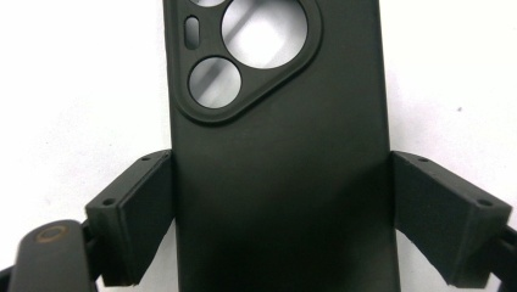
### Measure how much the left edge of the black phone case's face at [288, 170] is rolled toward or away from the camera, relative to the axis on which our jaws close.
away by 1 degree

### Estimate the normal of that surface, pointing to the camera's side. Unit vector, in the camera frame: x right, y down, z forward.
[-0.01, -0.03, -1.00]

